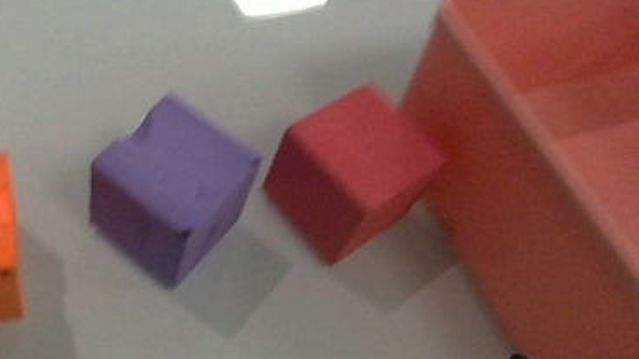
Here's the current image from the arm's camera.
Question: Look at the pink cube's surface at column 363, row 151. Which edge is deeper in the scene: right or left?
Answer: the right edge

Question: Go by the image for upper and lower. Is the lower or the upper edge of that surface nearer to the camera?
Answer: the lower edge

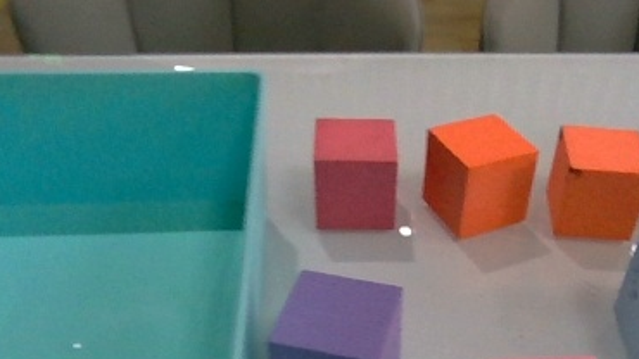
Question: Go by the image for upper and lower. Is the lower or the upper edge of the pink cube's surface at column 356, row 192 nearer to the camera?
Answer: the upper edge

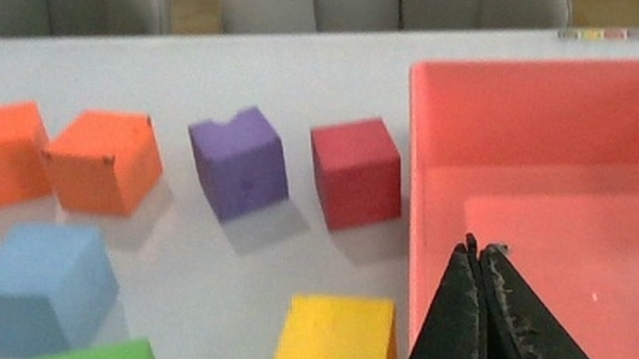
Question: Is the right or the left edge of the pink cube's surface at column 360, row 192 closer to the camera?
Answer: the left edge

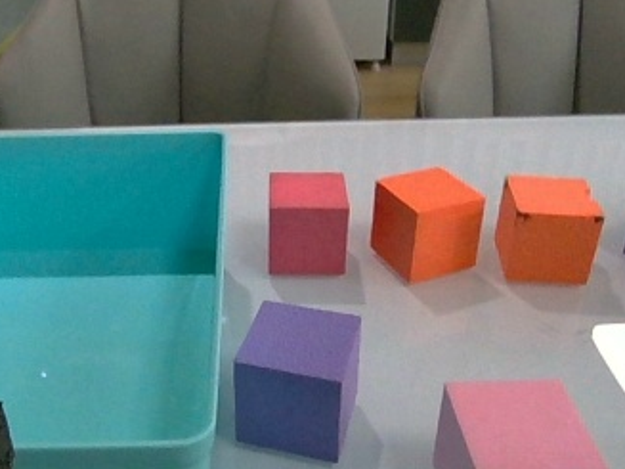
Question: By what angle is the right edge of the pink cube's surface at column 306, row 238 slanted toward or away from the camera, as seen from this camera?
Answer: away from the camera by 3°

